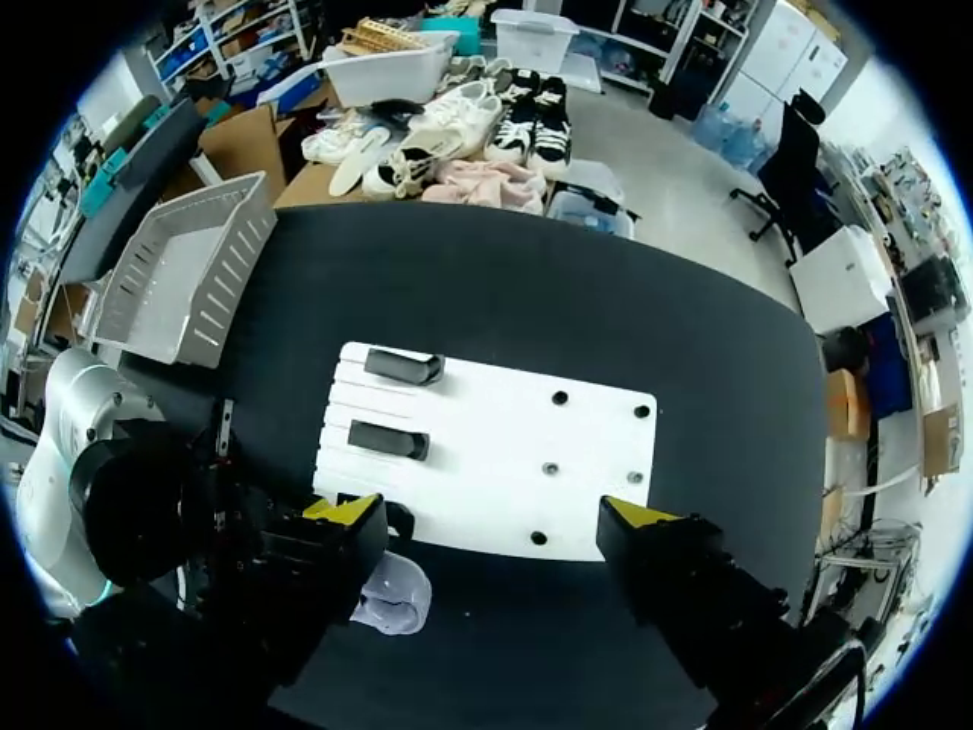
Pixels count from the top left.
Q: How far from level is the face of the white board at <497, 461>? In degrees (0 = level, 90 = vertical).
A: 0°
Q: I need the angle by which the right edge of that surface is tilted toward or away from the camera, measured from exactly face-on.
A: 4° away from the camera
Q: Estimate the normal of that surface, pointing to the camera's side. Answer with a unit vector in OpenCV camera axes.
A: x=0.04, y=-0.28, z=-0.96
